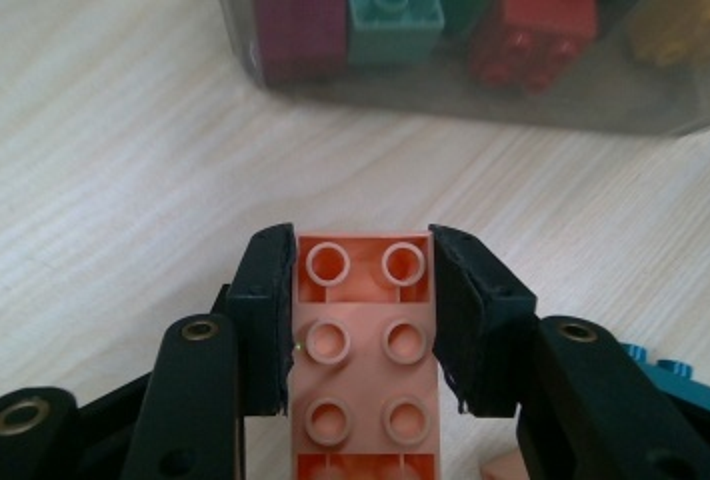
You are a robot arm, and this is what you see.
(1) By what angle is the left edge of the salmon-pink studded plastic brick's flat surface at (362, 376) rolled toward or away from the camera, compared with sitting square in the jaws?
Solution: toward the camera by 1°
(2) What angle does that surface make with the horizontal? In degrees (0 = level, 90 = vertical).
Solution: 7°
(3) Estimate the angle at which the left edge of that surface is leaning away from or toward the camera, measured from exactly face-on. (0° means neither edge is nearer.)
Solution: toward the camera by 6°
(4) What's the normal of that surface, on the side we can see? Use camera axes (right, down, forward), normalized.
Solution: x=0.09, y=-0.18, z=-0.98
